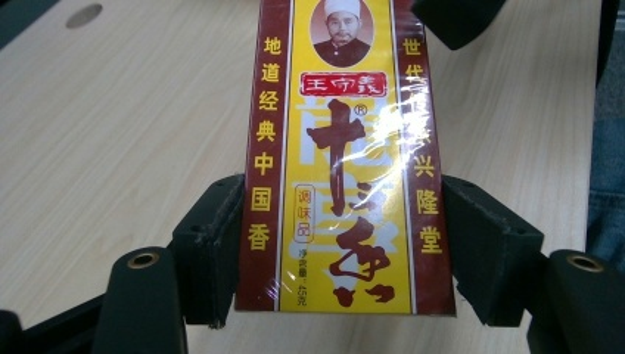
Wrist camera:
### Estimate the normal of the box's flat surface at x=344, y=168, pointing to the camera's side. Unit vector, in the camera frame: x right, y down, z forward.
[-0.02, -0.28, -0.96]

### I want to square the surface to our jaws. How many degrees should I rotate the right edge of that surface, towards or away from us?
turn it away from us by 1 degree

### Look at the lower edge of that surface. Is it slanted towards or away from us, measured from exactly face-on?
towards

